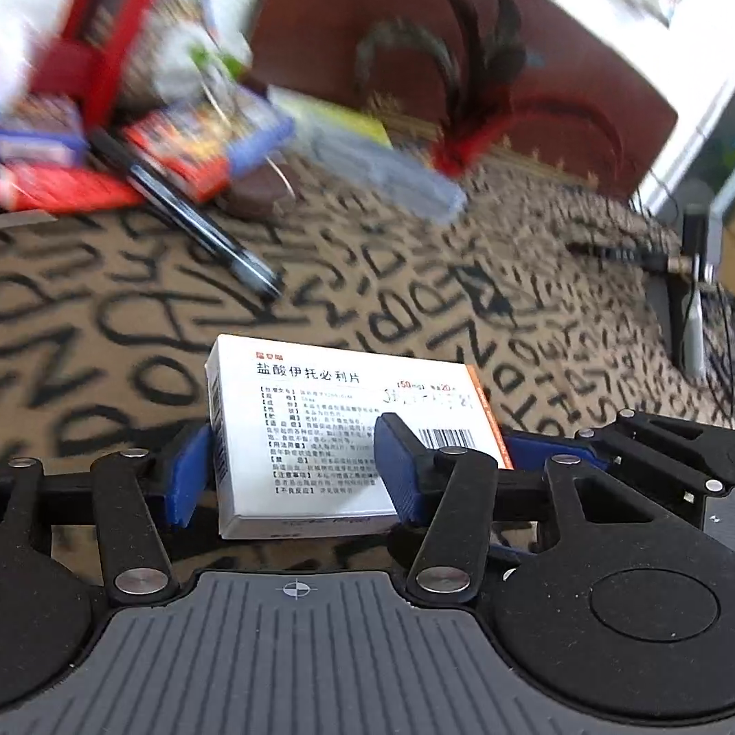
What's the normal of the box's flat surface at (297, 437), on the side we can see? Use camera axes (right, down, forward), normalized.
(0.45, -0.58, -0.67)
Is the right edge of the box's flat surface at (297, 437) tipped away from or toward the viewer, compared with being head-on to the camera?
away
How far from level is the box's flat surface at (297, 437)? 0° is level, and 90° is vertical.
2°
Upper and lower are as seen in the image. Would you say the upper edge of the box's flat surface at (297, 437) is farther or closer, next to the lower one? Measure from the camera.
farther
